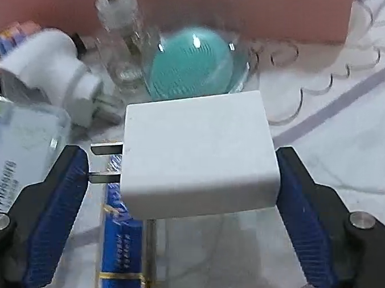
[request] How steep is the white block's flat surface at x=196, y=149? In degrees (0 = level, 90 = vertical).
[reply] 6°
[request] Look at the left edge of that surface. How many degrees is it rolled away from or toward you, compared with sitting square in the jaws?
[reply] 6° away
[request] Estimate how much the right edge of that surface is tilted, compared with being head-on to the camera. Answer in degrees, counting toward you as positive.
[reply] 4
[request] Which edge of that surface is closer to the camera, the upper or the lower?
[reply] lower
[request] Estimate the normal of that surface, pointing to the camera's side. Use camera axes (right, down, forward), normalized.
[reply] x=-0.07, y=-0.56, z=-0.82
